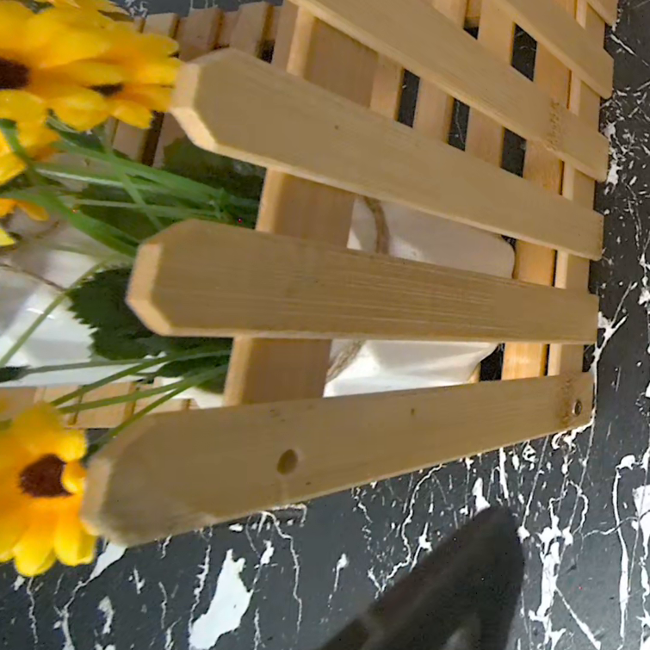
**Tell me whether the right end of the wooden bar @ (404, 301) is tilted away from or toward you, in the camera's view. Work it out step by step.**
Ends: right (598, 320); left (130, 275)
Axis, left to right (right, down, forward): x=0.74, y=0.09, z=0.67
Result: Away from me.

